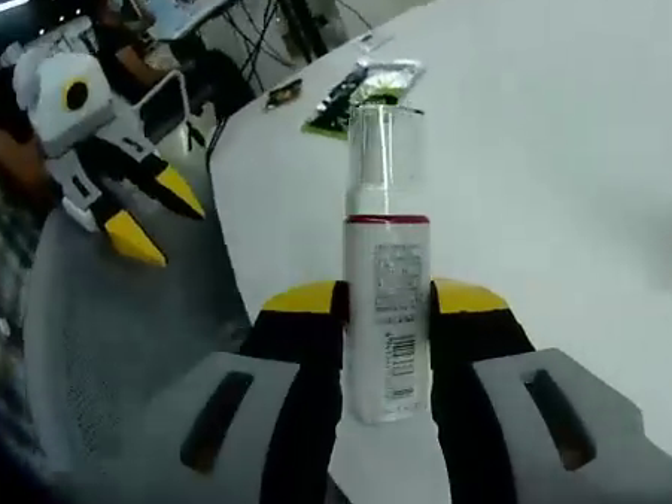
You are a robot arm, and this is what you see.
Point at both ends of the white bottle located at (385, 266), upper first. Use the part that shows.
(386, 105) and (384, 423)

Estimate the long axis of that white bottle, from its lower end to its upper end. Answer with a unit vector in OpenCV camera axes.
(0.02, -1.00, -0.10)

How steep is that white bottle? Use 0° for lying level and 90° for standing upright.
30 degrees.

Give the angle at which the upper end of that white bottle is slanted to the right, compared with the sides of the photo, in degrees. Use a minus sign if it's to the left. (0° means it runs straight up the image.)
0

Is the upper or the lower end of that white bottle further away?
The lower end.

